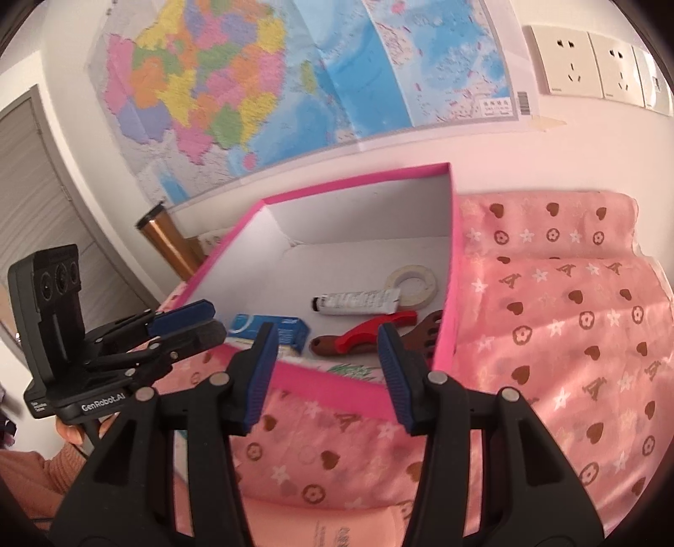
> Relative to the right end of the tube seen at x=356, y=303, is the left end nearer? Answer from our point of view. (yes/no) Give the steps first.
Ends: left x=311, y=304; right x=401, y=301
Axis, right to left (right, down, forward): (-0.88, 0.08, 0.46)
Result: no
